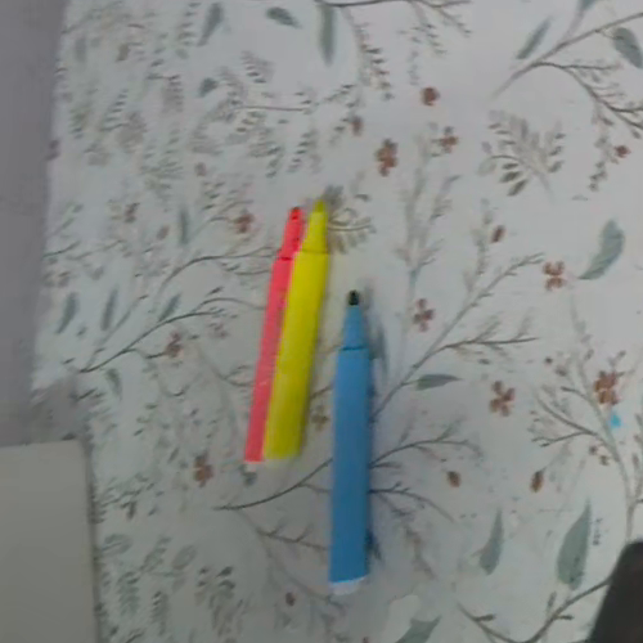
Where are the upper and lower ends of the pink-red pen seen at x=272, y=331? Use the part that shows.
x=293, y=209 and x=249, y=462
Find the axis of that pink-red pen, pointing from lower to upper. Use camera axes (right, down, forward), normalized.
[0.11, -0.99, -0.09]
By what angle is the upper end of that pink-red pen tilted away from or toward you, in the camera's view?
toward me by 6°
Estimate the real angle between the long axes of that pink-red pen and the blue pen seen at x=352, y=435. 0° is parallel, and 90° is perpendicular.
12°
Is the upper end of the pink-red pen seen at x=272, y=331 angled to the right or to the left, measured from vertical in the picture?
to the right
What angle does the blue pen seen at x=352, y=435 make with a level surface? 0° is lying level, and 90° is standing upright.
1°
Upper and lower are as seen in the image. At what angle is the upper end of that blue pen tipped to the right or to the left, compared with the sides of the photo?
to the right by 1°
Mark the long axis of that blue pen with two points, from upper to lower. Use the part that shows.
x=355, y=291 and x=348, y=592
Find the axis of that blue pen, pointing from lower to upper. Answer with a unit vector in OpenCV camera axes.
[-0.02, -1.00, 0.06]
